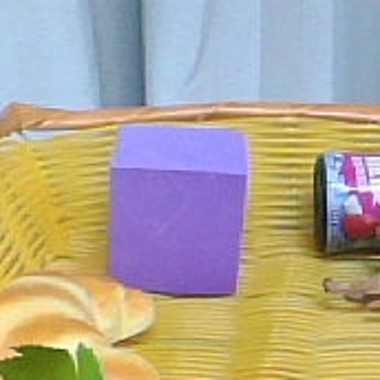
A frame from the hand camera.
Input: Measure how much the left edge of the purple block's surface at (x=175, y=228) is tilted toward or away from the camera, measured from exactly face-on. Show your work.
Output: Normal (right, down, forward): [-0.01, 0.34, -0.94]
Result: Away from the camera by 2 degrees
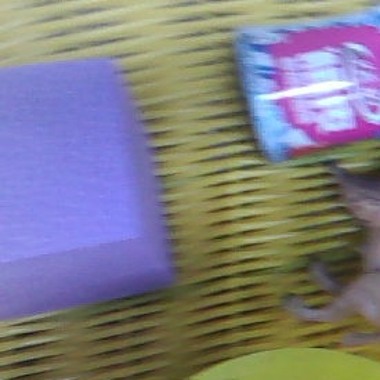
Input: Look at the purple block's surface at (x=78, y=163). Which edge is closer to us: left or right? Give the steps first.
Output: Normal (right, down, forward): [-0.18, -0.39, -0.90]
Result: The right edge
